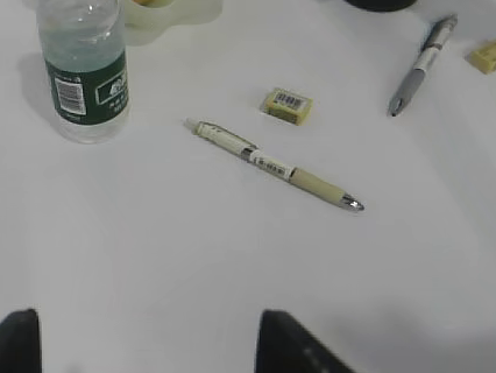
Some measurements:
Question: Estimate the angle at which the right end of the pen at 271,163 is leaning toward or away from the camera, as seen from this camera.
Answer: 14 deg toward

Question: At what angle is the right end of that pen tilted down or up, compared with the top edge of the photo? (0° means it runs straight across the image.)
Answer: 28 deg down

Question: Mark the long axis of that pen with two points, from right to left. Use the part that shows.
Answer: 362,211 and 186,119

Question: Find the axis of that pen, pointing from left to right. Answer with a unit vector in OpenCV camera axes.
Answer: (0.84, 0.48, -0.24)

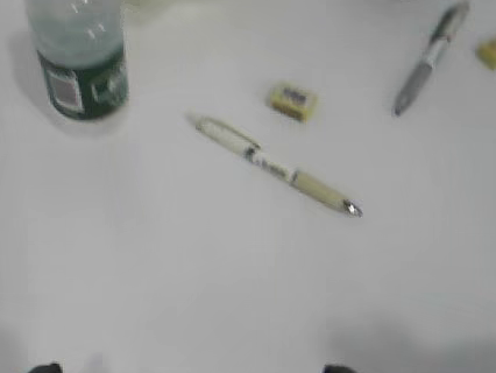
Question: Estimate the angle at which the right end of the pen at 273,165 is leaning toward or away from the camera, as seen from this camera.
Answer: 13 deg toward

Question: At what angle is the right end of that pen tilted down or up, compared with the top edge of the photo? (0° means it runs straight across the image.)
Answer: 31 deg down

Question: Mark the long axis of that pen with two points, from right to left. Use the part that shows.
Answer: 360,216 and 188,114

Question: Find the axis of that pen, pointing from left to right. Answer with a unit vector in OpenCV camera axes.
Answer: (0.82, 0.52, -0.23)

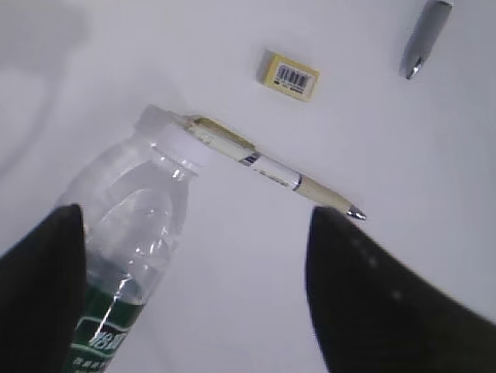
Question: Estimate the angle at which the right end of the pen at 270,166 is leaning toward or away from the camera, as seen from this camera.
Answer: 18 deg away

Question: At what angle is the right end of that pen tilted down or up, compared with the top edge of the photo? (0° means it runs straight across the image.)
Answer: 29 deg down

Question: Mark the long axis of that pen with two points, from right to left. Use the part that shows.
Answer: 365,219 and 184,118

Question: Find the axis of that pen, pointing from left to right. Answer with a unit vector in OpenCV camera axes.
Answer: (0.85, 0.46, 0.28)

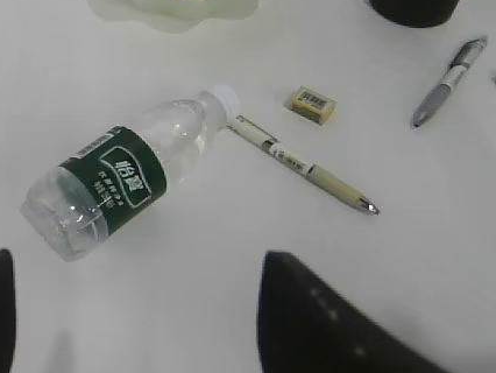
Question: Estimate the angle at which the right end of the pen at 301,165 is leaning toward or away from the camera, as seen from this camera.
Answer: 12 deg toward

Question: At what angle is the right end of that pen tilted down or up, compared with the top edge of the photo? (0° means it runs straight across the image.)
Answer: 33 deg down

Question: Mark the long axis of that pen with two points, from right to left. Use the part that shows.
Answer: 377,215 and 232,120

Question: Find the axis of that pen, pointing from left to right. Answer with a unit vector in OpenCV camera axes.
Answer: (0.78, 0.57, -0.26)

